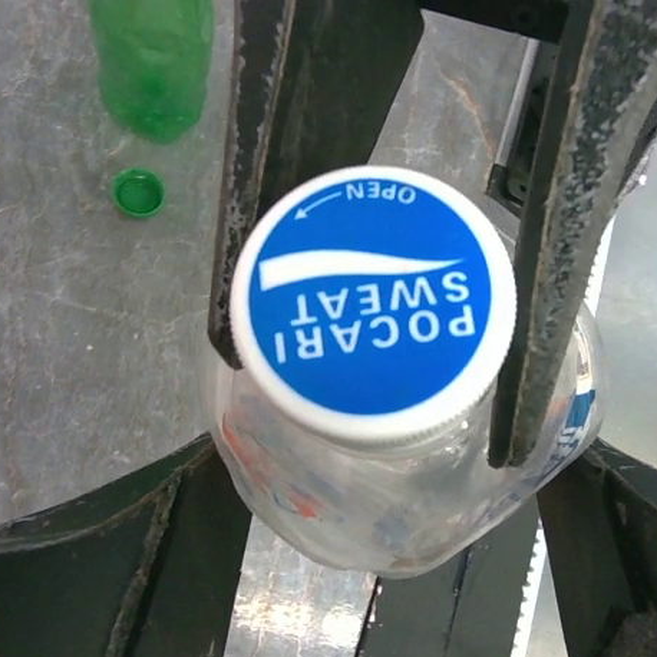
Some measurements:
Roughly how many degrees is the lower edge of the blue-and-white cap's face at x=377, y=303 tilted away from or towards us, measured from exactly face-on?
Towards by 19°.
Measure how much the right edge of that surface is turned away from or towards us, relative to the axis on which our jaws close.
Towards by 3°.
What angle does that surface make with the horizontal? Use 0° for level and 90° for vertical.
27°.
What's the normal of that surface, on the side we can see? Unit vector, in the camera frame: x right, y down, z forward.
[-0.18, -0.27, -0.94]
